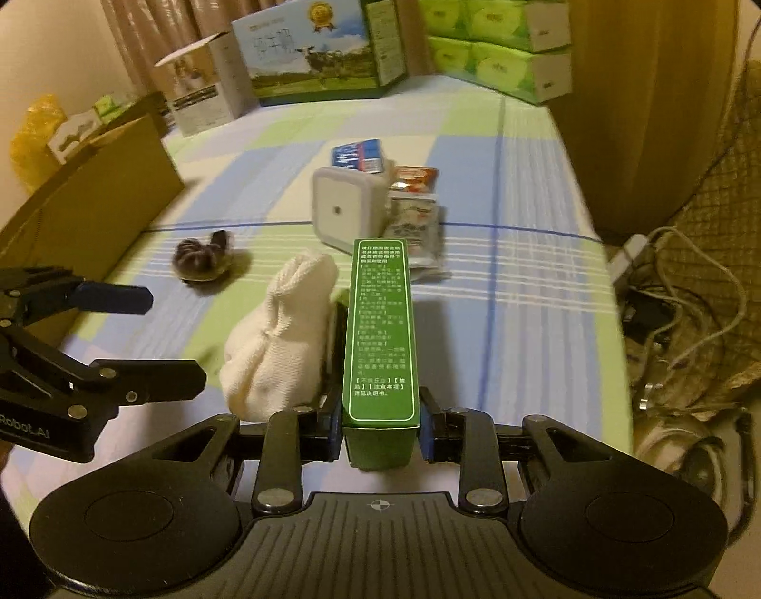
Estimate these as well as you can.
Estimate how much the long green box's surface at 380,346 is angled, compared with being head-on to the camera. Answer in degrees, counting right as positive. -2
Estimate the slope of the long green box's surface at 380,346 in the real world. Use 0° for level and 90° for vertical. 8°
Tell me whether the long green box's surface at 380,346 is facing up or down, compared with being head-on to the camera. up
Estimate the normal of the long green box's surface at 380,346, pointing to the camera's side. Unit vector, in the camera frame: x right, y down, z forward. (-0.03, -0.68, -0.74)
